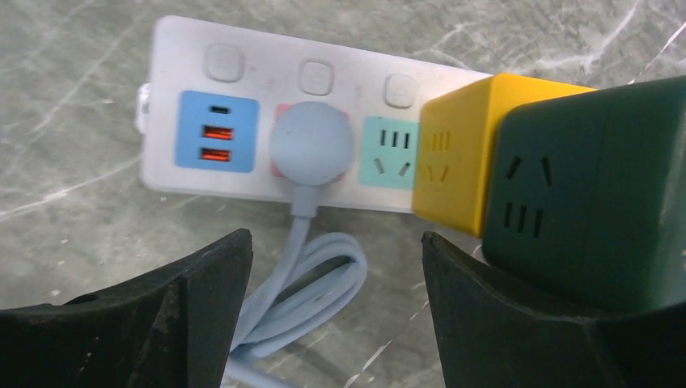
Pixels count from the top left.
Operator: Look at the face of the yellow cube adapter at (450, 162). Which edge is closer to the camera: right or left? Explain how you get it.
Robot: Normal (right, down, forward): [-0.98, -0.07, -0.21]
Result: The right edge
